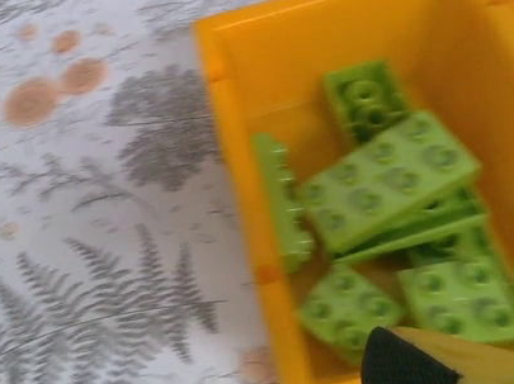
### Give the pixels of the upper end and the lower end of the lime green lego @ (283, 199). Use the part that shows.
(265, 131) and (300, 270)

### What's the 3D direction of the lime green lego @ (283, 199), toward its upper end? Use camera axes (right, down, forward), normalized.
[-0.19, -0.90, 0.40]

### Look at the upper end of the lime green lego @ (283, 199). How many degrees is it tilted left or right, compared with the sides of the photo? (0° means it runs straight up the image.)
left by 14 degrees

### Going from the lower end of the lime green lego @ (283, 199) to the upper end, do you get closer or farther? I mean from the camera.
farther

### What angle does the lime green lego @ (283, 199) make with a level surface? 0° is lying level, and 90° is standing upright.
2 degrees

